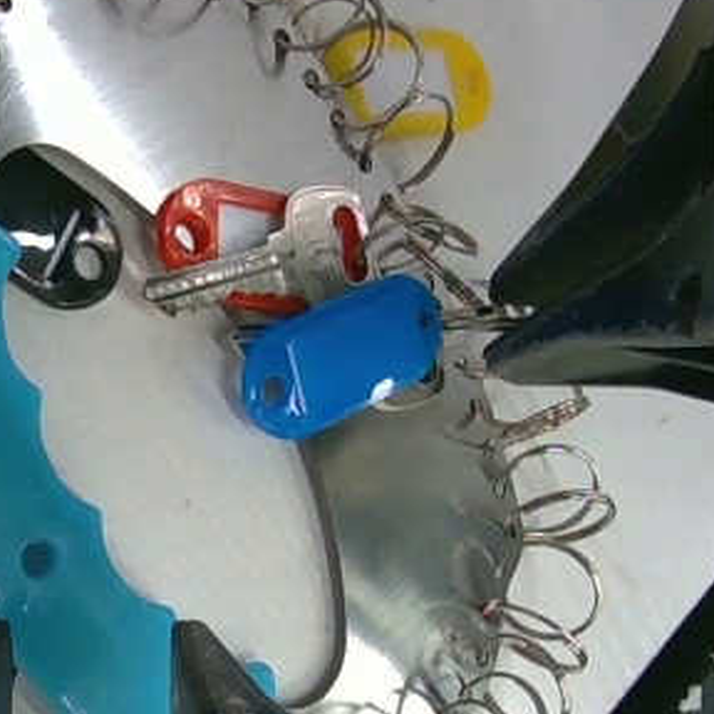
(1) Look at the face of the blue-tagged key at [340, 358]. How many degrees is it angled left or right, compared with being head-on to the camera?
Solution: 39 degrees right.
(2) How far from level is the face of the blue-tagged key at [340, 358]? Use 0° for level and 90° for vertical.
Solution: 7 degrees.
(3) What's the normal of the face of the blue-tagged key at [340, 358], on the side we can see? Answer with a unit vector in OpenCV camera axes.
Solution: x=0.64, y=-0.05, z=-0.76
